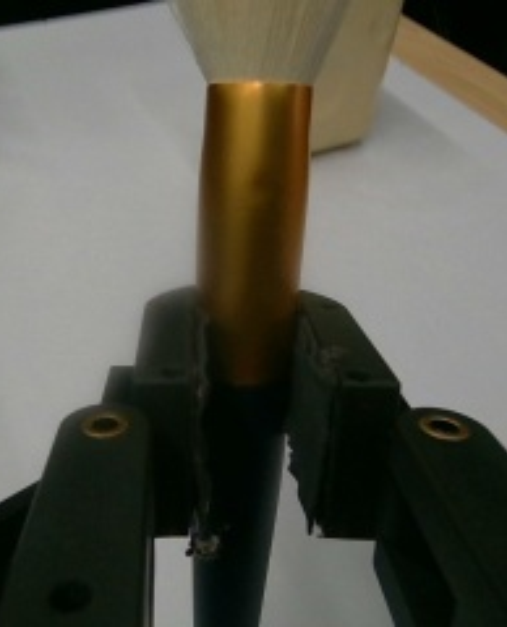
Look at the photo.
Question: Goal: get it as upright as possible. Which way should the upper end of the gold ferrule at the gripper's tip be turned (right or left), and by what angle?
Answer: Turn it 3 degrees right

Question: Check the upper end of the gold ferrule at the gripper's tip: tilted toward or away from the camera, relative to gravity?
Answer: Away from the camera

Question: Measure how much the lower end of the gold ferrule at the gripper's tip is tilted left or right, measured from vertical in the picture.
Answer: 3 degrees left

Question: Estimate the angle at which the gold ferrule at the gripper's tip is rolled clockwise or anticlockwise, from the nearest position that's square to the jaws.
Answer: 1 degree clockwise

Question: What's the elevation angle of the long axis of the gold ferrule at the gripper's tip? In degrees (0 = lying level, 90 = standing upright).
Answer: 55 degrees

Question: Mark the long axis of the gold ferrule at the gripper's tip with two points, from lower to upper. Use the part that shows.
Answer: (244, 383) and (260, 82)

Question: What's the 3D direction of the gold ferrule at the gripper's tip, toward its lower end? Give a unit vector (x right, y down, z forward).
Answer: [-0.06, 0.97, 0.24]

